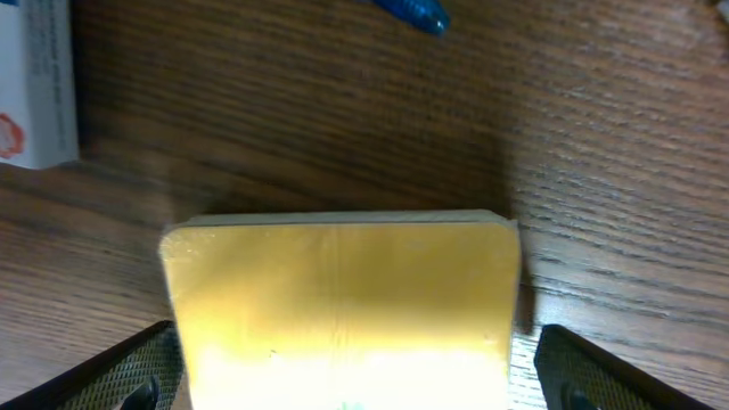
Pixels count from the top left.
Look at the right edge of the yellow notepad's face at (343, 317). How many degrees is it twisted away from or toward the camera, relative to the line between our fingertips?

1 degree away from the camera.

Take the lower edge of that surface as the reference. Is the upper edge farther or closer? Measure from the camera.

Closer.

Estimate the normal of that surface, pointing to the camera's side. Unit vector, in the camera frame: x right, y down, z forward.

(0.02, 0.24, -0.97)

